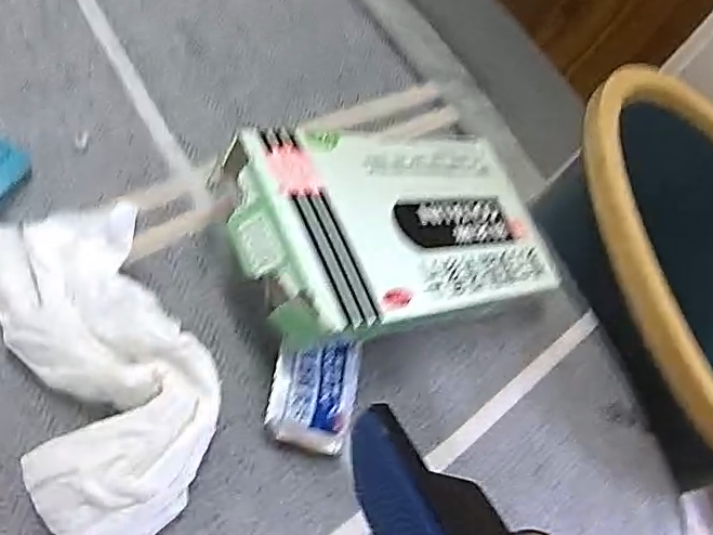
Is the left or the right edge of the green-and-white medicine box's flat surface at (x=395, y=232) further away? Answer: the right edge
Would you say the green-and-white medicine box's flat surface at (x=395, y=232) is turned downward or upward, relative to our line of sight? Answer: upward
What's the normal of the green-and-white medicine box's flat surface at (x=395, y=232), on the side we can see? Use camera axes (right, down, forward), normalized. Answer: x=0.55, y=-0.50, z=-0.67
